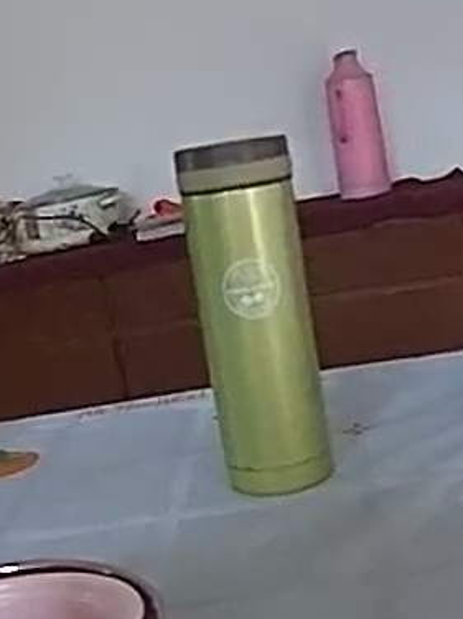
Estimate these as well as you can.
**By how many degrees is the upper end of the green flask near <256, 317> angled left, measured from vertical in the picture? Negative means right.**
9

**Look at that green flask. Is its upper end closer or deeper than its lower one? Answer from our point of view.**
Closer

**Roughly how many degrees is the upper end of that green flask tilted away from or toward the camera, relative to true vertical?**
Away by 1°

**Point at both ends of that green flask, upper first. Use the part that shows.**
<229, 141> and <287, 493>

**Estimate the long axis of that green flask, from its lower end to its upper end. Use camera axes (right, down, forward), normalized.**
[-0.17, -0.97, -0.16]

